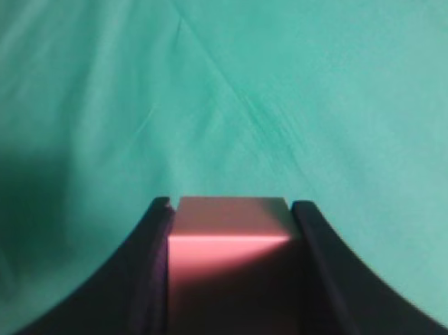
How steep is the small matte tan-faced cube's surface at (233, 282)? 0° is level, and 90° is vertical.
34 degrees

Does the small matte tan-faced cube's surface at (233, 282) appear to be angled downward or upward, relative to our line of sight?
down

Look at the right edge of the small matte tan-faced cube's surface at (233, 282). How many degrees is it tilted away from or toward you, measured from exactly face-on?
away by 1 degree

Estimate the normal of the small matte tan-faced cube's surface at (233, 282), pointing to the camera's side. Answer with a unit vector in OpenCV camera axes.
(-0.01, 0.25, -0.97)

